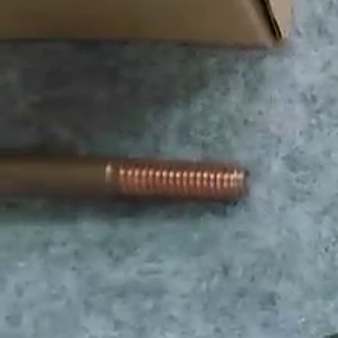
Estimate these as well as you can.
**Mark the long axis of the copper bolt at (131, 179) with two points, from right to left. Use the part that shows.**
(246, 183) and (0, 175)

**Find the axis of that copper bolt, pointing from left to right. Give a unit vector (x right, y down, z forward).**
x=0.95, y=0.02, z=-0.31

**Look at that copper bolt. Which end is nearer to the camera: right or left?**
Right.

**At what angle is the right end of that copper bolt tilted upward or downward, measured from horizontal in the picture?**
Down by 2°.

